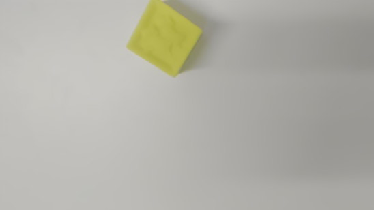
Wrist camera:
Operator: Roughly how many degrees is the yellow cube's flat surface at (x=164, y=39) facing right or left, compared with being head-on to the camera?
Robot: left by 5 degrees
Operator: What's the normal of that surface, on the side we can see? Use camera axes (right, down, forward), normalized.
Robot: x=-0.02, y=0.17, z=-0.99
